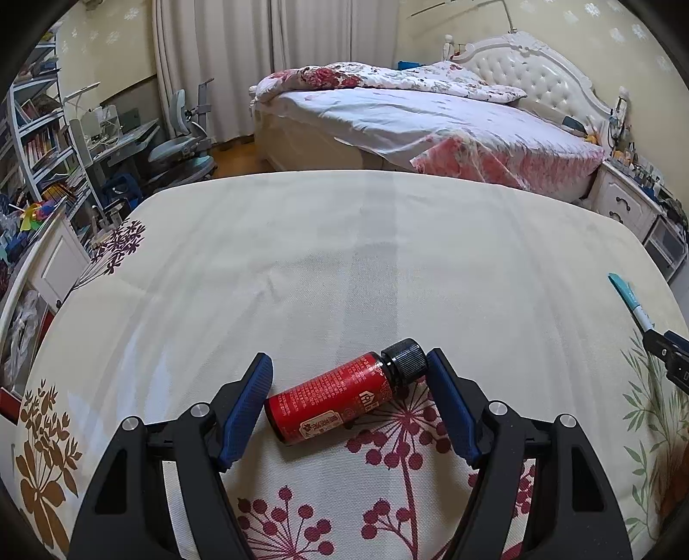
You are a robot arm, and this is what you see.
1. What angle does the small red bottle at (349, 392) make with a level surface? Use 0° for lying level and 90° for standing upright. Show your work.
Ends: right (423, 351); left (272, 427)
Axis, left to right (right, down, forward): [0.89, -0.38, 0.27]
Up: [-0.02, -0.68, -0.73]
Result: 2°
